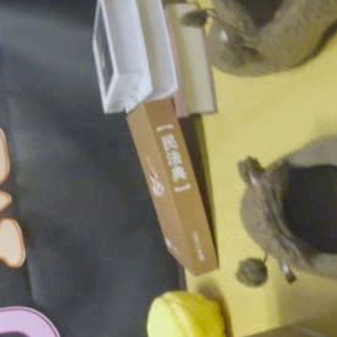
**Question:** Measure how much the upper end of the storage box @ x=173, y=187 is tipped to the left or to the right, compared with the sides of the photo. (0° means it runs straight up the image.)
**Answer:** 16 deg left

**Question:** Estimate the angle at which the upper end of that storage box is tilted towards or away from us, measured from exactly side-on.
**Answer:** 6 deg towards

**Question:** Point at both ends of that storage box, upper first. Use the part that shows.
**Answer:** x=146, y=101 and x=196, y=274

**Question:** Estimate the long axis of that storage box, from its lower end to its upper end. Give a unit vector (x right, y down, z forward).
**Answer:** (-0.25, -0.97, -0.03)

